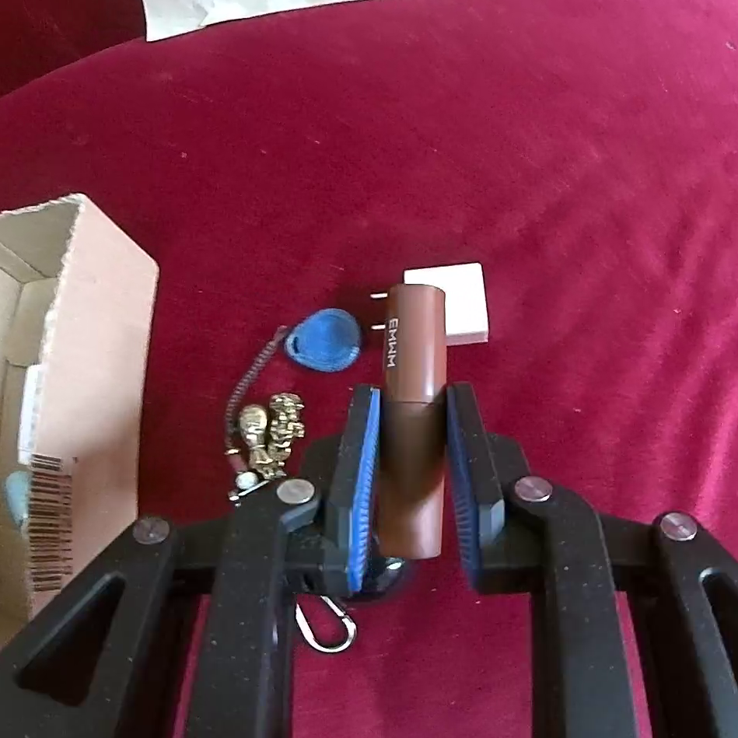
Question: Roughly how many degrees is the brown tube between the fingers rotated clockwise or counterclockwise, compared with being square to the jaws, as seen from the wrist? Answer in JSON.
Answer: {"direction": "clockwise", "degrees": 3}

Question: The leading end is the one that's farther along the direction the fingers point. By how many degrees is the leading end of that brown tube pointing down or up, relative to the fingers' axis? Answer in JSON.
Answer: {"direction": "up", "degrees": 54}

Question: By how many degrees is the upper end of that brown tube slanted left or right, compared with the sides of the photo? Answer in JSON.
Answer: {"direction": "right", "degrees": 3}

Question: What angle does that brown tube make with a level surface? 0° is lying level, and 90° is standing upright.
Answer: 2 deg

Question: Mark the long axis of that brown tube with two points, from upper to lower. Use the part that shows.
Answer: (420, 284) and (406, 558)

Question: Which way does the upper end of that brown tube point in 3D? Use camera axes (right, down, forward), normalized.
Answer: [0.08, -0.98, 0.16]

